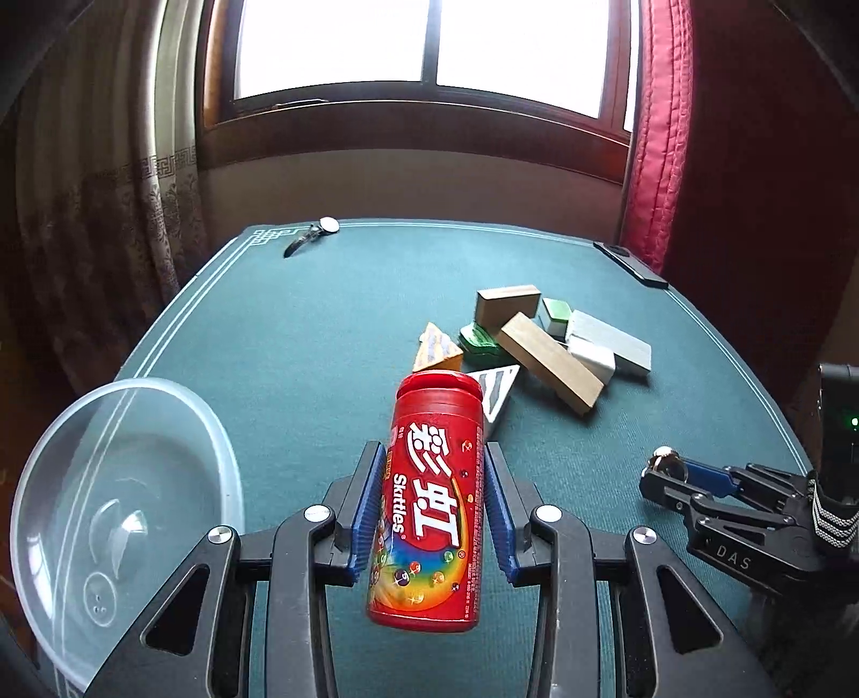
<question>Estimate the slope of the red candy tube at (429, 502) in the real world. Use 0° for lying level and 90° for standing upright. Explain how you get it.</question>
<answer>Ends: lower (419, 630); upper (437, 370)
Axis, upper to lower (right, down, forward): (-0.07, 0.80, -0.60)
Up: (0.08, -0.77, -0.63)
Result: 14 degrees</answer>
